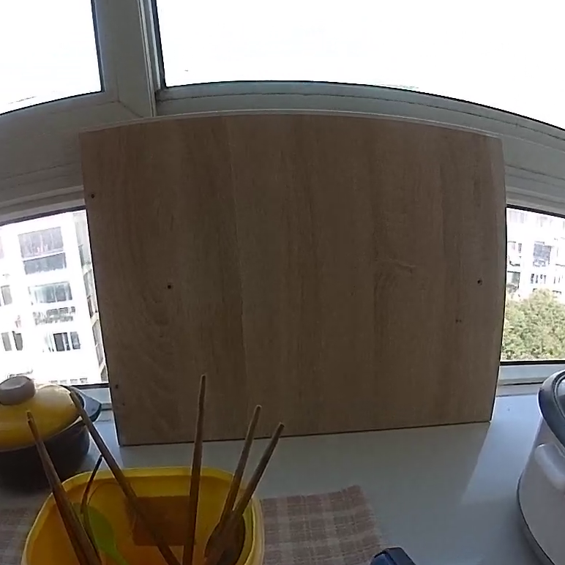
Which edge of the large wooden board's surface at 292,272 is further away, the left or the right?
the right edge
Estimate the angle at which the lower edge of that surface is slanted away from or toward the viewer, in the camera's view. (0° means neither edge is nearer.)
away from the viewer by 5°
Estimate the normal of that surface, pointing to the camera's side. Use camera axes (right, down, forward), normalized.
x=0.16, y=0.11, z=-0.98
